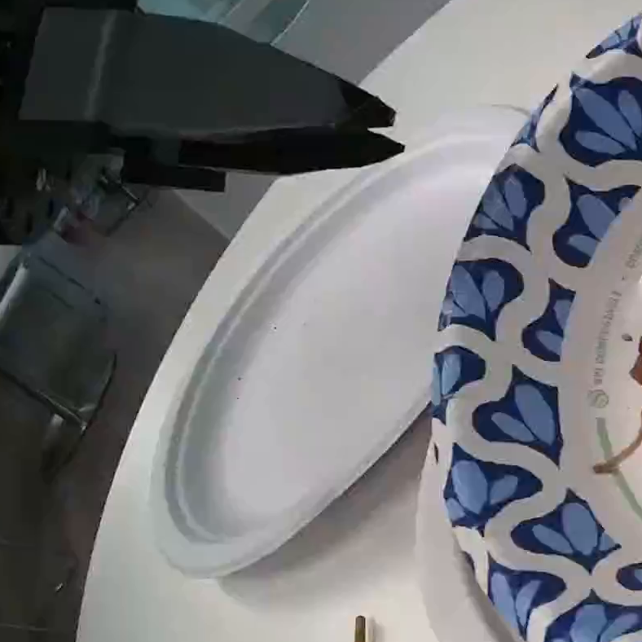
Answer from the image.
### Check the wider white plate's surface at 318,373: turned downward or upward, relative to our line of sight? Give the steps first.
Normal (right, down, forward): (-0.73, -0.58, -0.37)
Result: Upward

